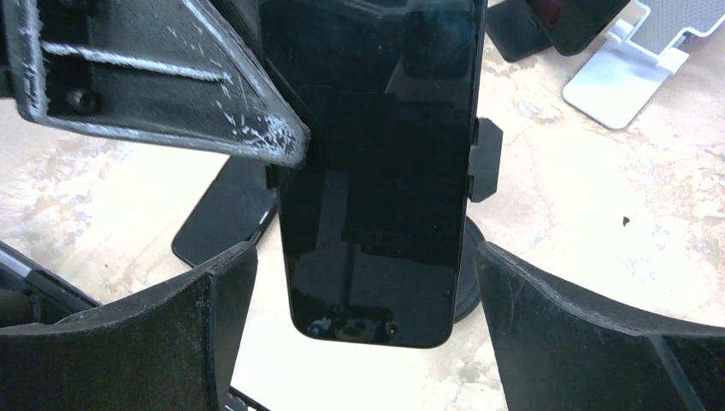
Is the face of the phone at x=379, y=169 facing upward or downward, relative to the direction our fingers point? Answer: up
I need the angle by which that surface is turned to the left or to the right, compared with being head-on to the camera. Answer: 4° left
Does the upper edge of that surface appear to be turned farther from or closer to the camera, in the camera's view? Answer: closer
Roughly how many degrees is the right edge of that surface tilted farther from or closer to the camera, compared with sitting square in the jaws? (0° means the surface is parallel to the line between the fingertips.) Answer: 5° closer
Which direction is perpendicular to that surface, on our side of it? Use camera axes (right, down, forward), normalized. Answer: (-0.11, 0.30, -0.95)
